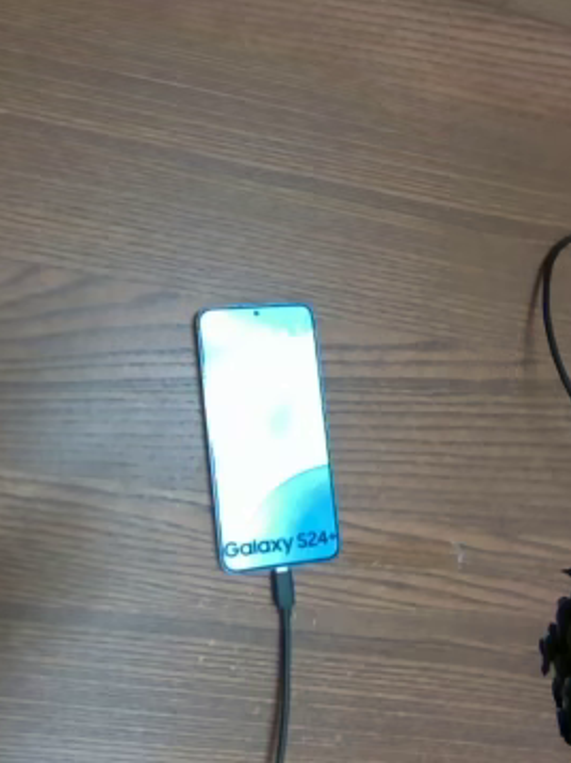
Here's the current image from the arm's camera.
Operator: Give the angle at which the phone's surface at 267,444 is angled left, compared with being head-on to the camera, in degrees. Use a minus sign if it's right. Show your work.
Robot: Normal (right, down, forward): (0.34, -0.11, -0.93)
Result: -18
